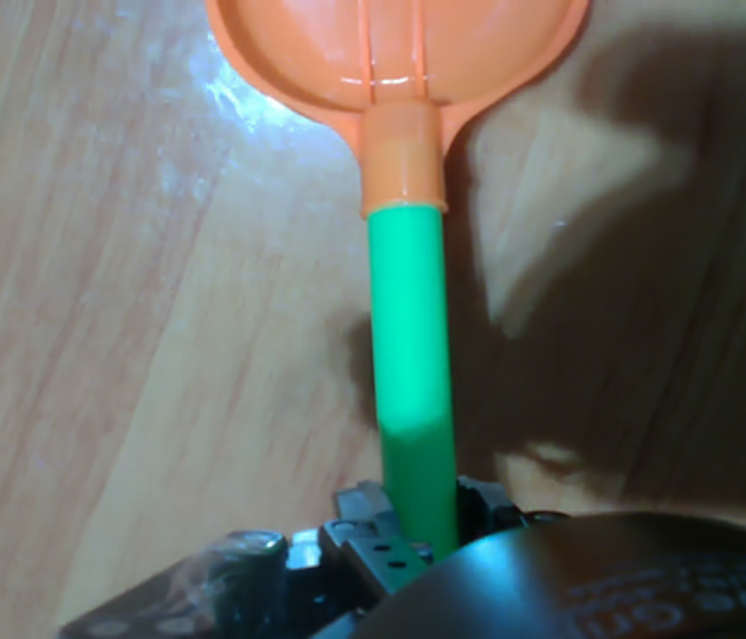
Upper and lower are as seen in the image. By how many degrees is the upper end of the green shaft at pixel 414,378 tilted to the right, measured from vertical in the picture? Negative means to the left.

-4

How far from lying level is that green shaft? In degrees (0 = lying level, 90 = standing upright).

22 deg

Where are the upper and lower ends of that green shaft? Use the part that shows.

403,205 and 426,556

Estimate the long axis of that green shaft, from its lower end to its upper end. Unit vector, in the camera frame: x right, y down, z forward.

[-0.06, -0.99, 0.13]

